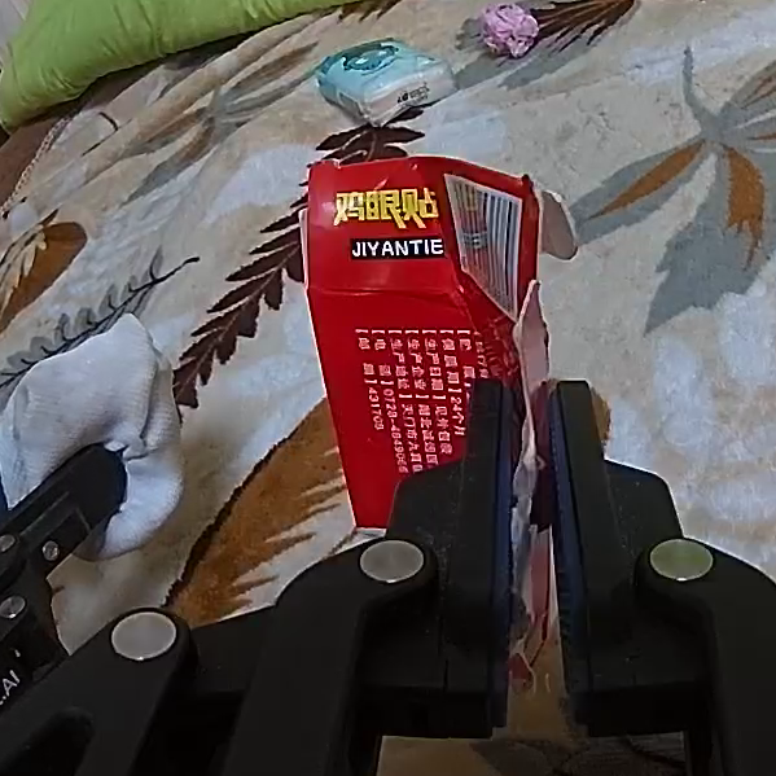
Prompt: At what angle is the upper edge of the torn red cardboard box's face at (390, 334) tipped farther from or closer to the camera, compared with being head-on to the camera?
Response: 21° closer.

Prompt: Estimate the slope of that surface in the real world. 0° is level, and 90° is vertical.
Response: 60°.

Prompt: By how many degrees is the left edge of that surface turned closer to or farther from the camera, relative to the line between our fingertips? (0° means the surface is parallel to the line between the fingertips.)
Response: 17° farther.

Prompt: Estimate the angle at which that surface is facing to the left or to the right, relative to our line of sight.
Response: 27° left.

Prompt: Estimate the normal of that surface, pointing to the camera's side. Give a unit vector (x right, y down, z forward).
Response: [-0.44, 0.38, -0.81]

